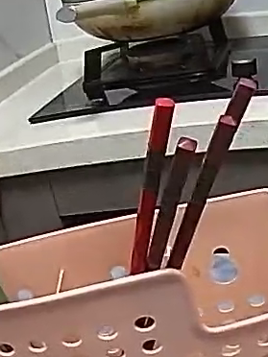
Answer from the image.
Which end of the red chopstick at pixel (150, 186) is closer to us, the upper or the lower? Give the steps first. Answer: Ends: lower (136, 274); upper (166, 98)
Axis, upper to lower (right, down, forward): [-0.11, 0.84, 0.53]
Result: upper
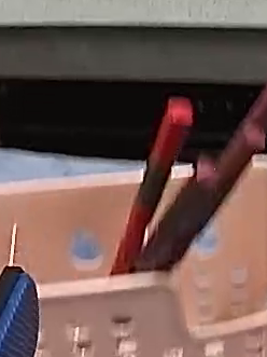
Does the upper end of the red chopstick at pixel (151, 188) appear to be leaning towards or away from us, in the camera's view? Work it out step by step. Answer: Ends: upper (185, 98); lower (117, 276)
Axis, lower to upper (right, down, forward): [0.24, -0.68, -0.70]
Result: towards
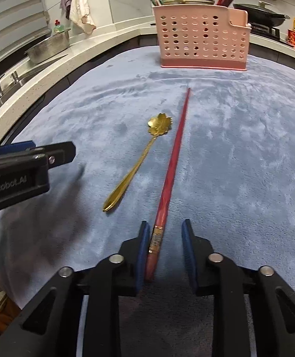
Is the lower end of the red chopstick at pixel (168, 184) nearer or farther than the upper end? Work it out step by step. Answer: Ends: lower (147, 281); upper (189, 88)
Axis, upper to lower (right, down, forward): [-0.25, 0.83, -0.50]
Result: nearer
